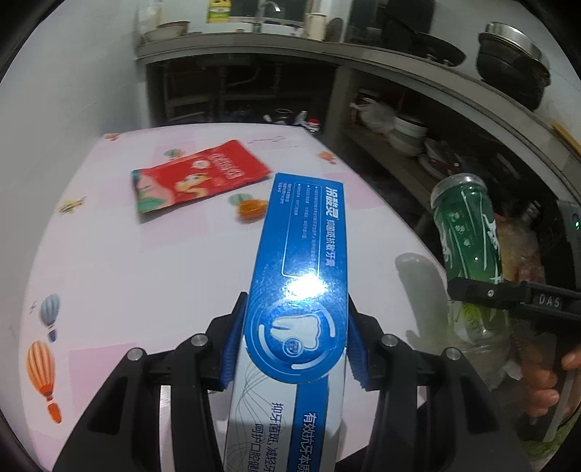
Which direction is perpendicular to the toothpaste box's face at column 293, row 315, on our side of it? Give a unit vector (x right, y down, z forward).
[0.03, -0.56, -0.83]
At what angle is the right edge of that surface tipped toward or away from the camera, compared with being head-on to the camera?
2° away from the camera
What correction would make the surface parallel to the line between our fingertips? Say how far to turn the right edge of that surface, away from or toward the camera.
Turn it 1° toward the camera
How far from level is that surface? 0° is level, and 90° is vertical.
11°
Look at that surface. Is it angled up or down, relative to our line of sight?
Up
